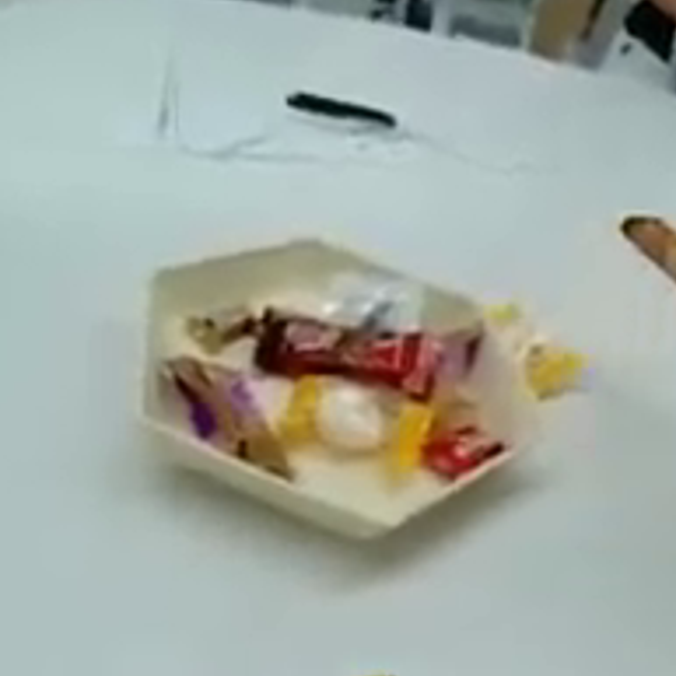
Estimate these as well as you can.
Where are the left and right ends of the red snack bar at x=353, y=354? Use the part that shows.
x=258, y=338 and x=448, y=369
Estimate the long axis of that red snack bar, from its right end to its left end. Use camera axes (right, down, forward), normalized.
x=-0.99, y=-0.16, z=0.05
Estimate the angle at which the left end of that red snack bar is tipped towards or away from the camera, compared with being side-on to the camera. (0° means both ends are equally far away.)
1° away.
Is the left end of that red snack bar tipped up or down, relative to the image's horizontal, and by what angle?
9° up.
